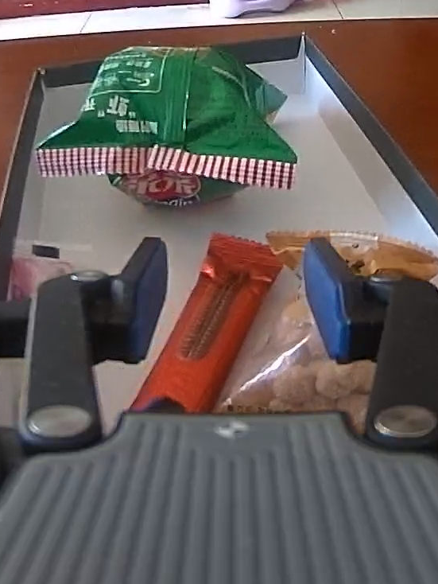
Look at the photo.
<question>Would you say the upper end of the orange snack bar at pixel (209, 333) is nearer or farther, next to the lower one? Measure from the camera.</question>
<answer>Farther.</answer>
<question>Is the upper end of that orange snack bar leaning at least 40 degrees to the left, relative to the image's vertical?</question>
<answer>No.</answer>
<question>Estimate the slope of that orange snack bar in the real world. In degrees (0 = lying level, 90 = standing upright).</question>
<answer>1 degree.</answer>
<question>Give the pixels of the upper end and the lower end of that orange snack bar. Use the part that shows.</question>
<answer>(248, 238) and (169, 426)</answer>
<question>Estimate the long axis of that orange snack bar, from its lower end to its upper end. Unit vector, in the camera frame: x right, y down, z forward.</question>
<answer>x=0.31, y=-0.73, z=0.61</answer>
